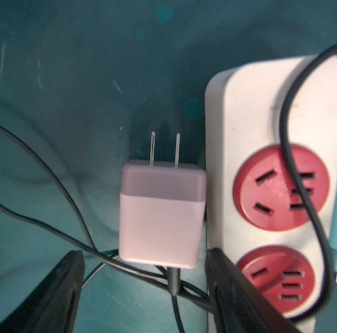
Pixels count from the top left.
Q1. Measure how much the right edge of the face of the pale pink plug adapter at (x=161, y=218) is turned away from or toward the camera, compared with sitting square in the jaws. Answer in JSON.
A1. {"direction": "toward", "degrees": 4}

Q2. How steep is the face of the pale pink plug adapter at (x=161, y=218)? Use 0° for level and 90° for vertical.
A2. 9°

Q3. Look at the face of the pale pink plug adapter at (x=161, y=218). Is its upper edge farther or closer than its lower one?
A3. Closer

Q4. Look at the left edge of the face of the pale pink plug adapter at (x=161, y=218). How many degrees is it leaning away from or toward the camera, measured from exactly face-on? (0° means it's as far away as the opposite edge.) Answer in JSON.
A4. {"direction": "toward", "degrees": 2}

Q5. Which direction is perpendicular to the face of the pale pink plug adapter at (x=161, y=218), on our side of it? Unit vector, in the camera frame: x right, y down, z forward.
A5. (0.08, 0.16, -0.98)

